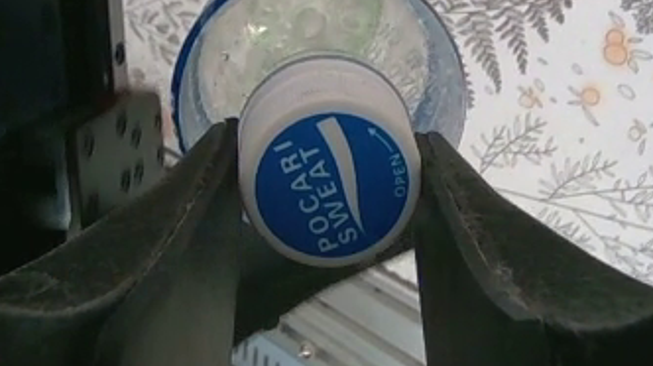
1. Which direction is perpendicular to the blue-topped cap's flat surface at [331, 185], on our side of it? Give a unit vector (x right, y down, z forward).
(0.12, 0.36, -0.93)
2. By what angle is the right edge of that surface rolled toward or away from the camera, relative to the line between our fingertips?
away by 8 degrees
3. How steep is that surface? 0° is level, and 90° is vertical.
50 degrees
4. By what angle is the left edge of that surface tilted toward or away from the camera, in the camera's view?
toward by 8 degrees
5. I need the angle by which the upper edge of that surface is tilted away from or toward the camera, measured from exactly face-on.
toward by 21 degrees
